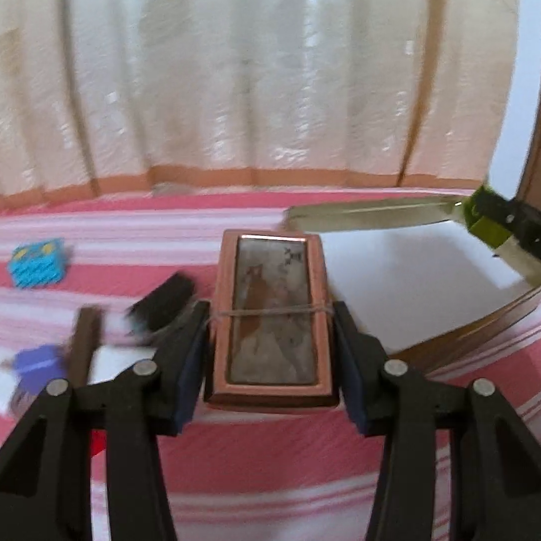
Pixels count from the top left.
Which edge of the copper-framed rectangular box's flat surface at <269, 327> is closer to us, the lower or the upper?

the lower edge

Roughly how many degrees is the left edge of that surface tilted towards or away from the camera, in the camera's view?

4° towards the camera

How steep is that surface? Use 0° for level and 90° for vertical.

14°

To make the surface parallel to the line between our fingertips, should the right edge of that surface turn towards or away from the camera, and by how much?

turn it 3° towards the camera

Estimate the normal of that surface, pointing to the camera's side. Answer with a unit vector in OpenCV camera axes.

x=0.07, y=-0.59, z=-0.81

